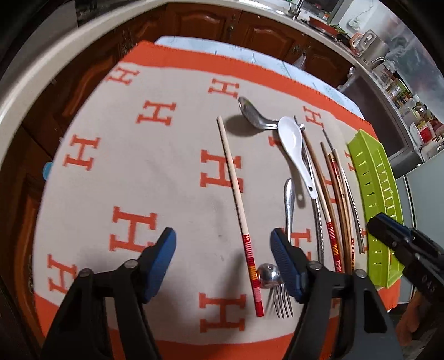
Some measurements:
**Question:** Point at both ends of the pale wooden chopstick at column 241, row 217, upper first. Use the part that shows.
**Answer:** column 218, row 116 and column 260, row 317

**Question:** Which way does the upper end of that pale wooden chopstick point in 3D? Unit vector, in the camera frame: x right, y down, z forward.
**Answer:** [-0.18, -0.92, 0.36]

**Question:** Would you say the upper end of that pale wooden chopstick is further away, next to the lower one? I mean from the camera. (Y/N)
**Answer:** Y

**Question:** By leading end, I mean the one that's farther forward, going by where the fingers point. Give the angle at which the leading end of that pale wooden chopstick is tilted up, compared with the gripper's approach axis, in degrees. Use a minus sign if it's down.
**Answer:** 56

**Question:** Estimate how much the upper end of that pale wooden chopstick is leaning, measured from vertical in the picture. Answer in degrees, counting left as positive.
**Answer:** 12

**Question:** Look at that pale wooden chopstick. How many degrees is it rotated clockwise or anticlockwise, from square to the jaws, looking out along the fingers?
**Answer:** 13° anticlockwise

